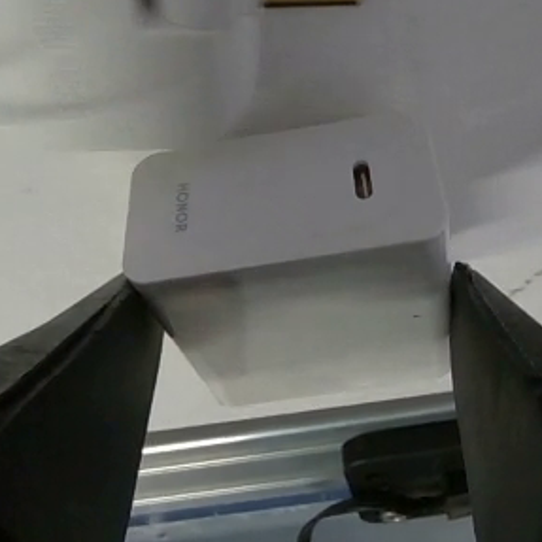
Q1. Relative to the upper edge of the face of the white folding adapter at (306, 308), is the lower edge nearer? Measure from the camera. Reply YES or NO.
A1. NO

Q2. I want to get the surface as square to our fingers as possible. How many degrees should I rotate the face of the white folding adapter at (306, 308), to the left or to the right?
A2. Turn it 6° to the left

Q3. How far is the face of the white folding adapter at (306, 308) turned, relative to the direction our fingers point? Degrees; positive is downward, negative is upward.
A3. 2

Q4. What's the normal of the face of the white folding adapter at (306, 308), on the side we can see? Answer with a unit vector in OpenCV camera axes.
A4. [0.05, 0.84, -0.53]

